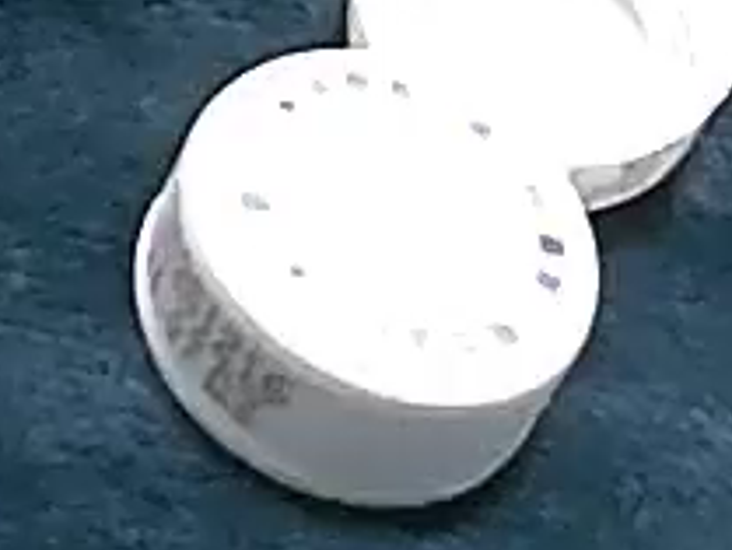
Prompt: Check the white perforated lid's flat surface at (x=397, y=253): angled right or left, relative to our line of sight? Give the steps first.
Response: Normal (right, down, forward): [0.21, -0.62, -0.76]
Result: right

